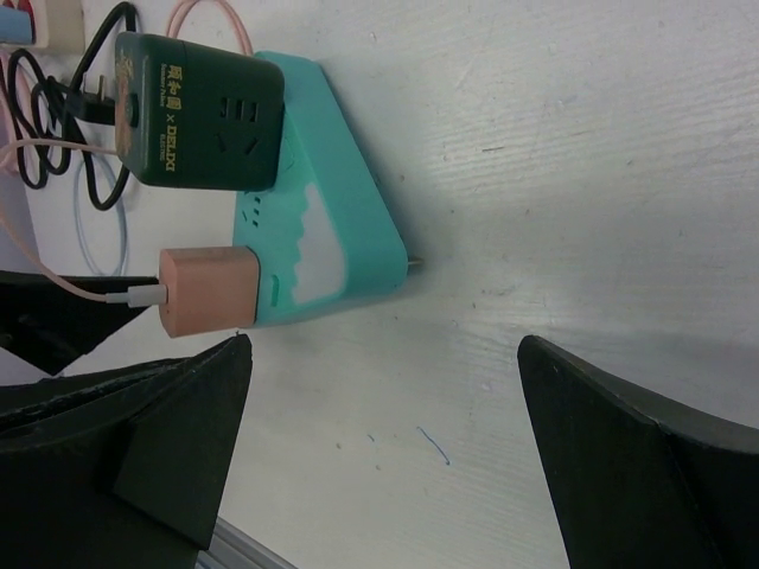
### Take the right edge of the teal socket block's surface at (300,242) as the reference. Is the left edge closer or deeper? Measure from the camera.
Deeper

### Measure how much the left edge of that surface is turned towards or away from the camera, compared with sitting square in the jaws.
Away by 49 deg

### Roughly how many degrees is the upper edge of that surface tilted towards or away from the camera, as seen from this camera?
Towards by 3 deg

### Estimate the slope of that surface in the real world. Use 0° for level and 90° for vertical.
10 deg

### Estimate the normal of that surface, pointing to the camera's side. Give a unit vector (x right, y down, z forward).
(-0.77, 0.07, -0.64)

